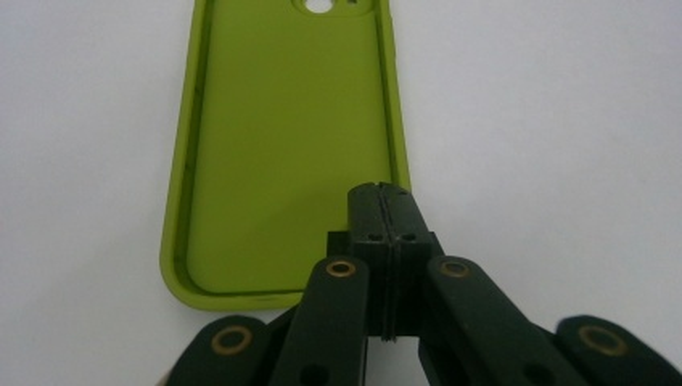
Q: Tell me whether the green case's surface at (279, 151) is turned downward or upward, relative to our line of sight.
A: Up.
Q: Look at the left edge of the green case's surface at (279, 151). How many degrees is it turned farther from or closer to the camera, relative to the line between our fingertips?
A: 3° closer.
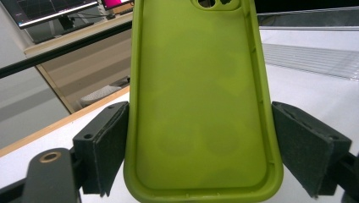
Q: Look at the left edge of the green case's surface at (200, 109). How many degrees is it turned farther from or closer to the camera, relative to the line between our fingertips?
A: 0°.
